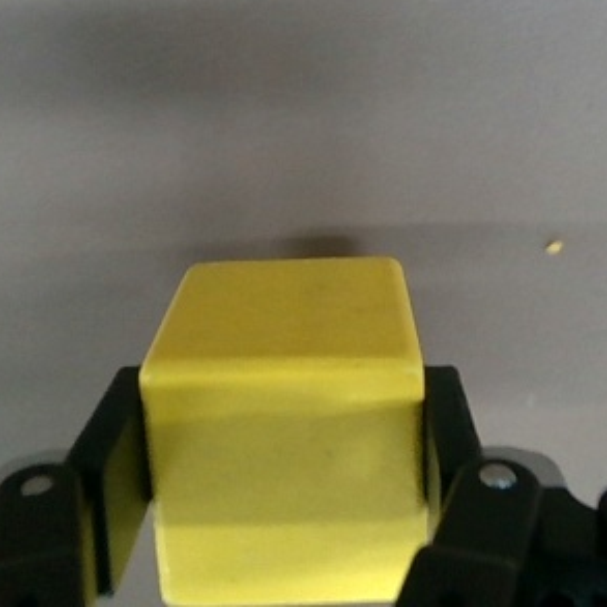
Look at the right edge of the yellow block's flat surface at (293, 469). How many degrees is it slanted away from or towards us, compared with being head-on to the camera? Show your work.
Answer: Normal (right, down, forward): (-0.06, 0.39, -0.92)
Result: towards by 5 degrees
